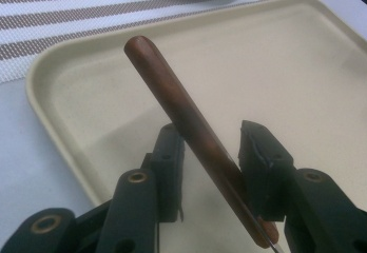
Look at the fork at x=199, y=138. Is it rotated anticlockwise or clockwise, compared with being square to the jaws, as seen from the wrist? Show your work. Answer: Ends: upper x=134, y=36; lower x=269, y=248
Axis, lower to upper (right, down, forward): x=-0.54, y=-0.83, z=-0.14
Fingers: x=0.03, y=-0.32, z=0.95
Result: Anticlockwise.
